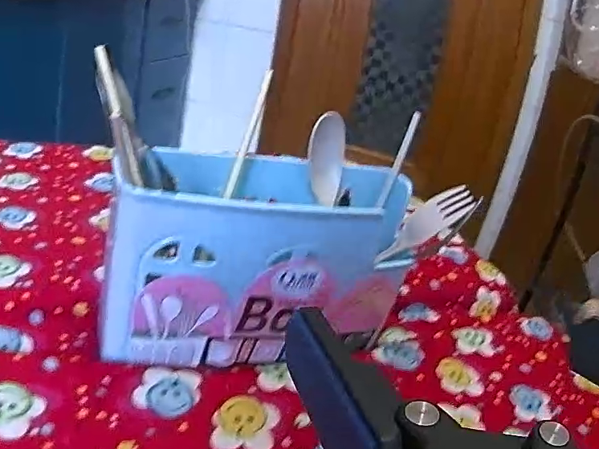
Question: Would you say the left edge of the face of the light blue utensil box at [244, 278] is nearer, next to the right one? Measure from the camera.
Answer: yes

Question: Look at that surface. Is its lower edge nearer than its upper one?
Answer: no

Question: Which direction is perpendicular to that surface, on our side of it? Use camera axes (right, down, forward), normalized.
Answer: [0.36, 0.49, -0.80]

